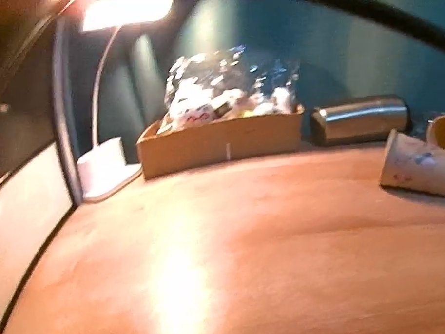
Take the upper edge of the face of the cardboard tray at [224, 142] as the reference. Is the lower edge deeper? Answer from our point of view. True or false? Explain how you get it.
Normal (right, down, forward): x=-0.03, y=0.41, z=-0.91
Result: true
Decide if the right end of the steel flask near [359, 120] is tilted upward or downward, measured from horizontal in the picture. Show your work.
Ends: right [409, 110]; left [309, 134]
Result: up
